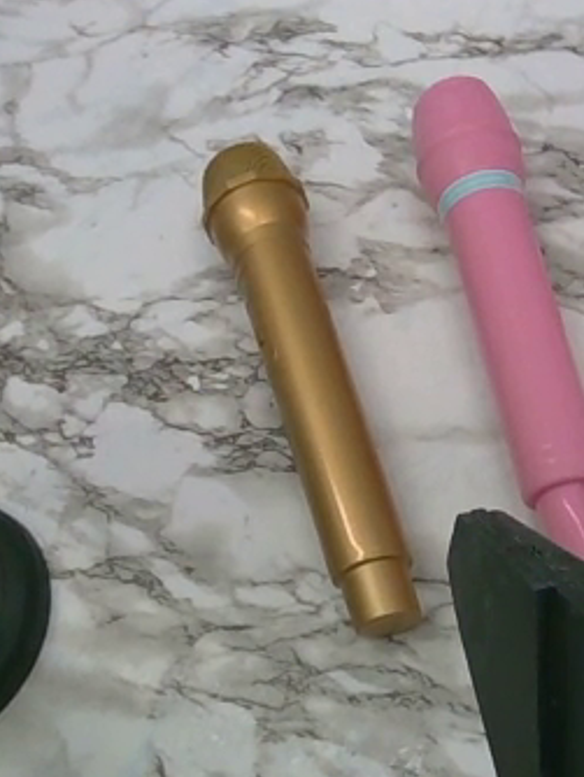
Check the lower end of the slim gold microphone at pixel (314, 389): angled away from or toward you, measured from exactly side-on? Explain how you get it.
Ends: lower (391, 635); upper (236, 143)
Axis, upper to lower (right, down, forward): x=0.25, y=0.83, z=-0.50
Result: toward me
